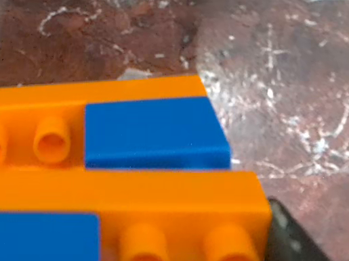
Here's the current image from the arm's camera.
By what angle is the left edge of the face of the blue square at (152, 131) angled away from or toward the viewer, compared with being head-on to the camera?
toward by 2°
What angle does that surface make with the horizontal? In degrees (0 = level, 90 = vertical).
79°
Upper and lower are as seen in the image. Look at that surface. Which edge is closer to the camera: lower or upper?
lower
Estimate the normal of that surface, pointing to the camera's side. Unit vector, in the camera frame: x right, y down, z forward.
[0.05, -0.69, -0.72]
